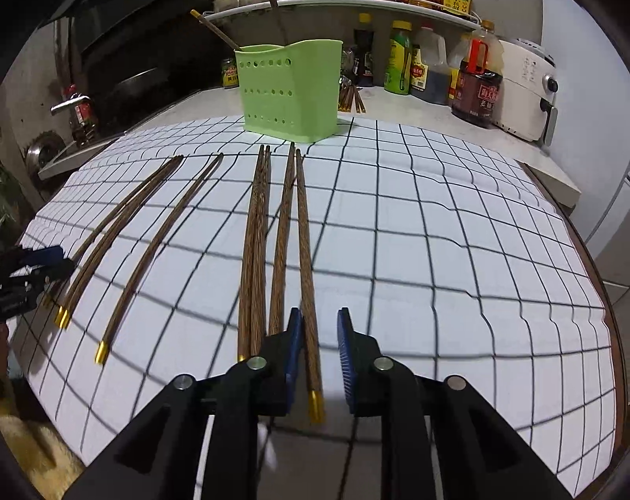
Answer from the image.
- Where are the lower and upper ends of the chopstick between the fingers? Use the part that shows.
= (317,423) and (299,148)
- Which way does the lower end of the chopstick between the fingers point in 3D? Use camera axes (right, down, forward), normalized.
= x=0.07, y=0.74, z=-0.67
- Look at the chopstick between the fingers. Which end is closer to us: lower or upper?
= The lower end
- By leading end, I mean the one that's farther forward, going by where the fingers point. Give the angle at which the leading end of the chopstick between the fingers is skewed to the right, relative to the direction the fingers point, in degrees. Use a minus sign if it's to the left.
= -6
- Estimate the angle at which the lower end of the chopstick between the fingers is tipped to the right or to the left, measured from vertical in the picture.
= 4° to the right
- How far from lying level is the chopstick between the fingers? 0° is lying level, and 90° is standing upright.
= 0°
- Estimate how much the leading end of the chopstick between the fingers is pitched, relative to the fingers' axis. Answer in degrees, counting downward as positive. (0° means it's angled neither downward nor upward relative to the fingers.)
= -35
